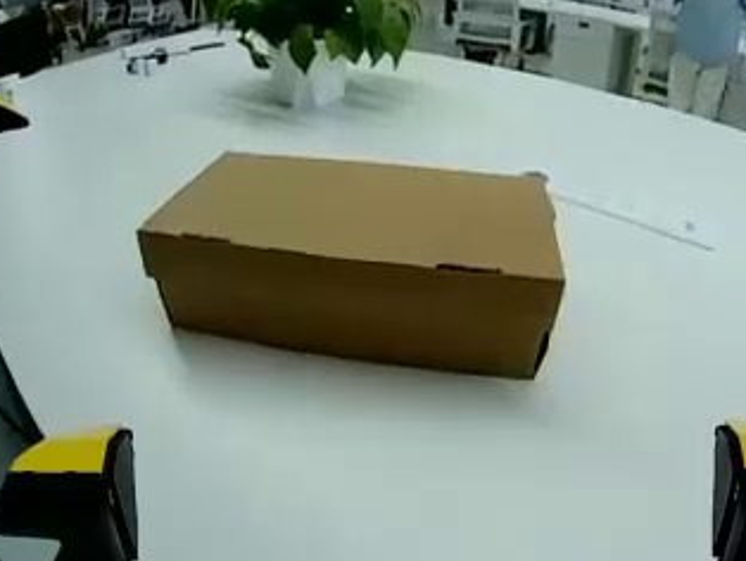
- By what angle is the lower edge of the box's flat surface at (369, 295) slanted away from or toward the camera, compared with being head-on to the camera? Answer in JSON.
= {"direction": "away", "degrees": 41}
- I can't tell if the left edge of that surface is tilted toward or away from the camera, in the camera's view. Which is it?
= away
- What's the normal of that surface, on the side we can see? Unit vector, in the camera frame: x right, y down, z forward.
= (-0.20, 0.62, -0.76)
